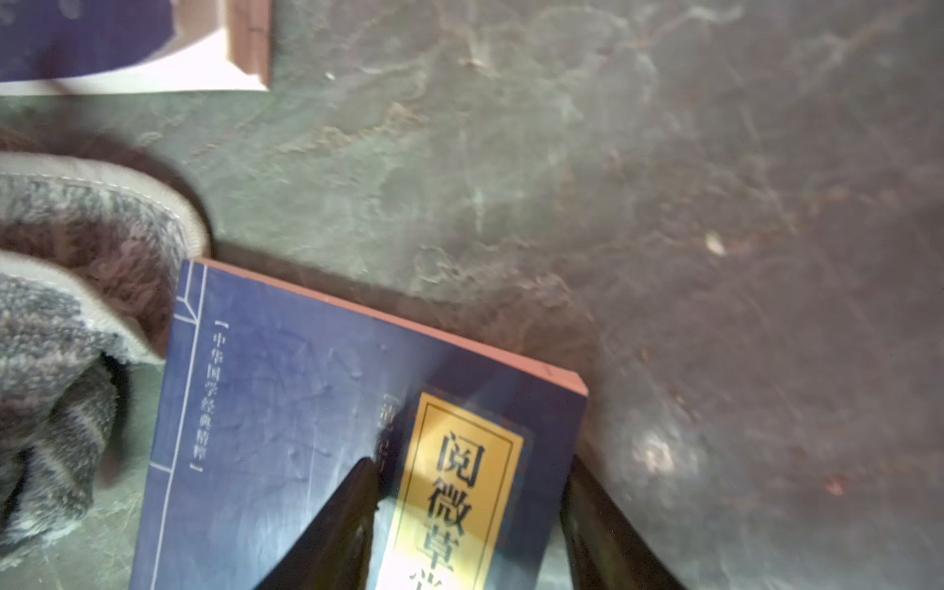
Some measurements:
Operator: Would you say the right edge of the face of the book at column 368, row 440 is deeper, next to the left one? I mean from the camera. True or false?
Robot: False.
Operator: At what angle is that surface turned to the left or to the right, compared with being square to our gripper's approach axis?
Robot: To the left by 14 degrees.
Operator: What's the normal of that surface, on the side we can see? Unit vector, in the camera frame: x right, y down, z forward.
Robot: (-0.20, 0.03, -0.98)
